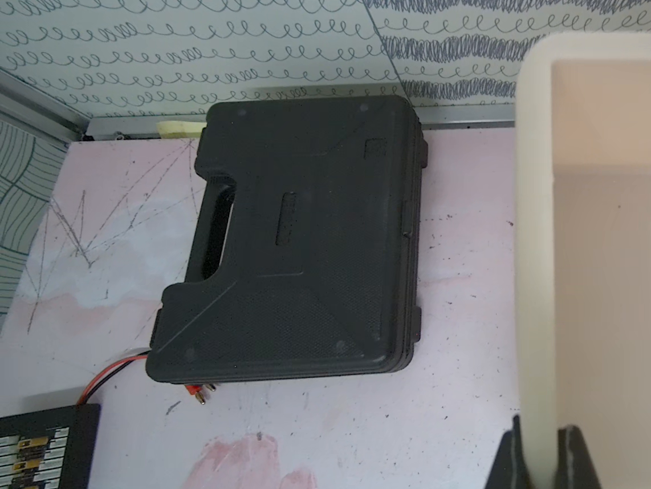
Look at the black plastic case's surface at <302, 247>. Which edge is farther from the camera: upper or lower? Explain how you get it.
Normal (right, down, forward): [-0.46, -0.30, -0.84]
Result: upper
